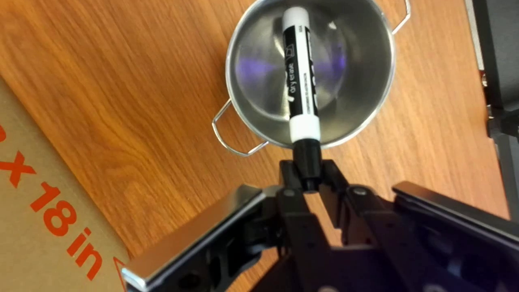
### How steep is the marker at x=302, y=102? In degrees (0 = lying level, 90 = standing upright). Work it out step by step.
Ends: lower x=310, y=190; upper x=294, y=7
Axis, upper to lower (right, down, forward): [0.04, 0.96, -0.28]
Up: [0.05, 0.30, -0.95]
Result: 34°

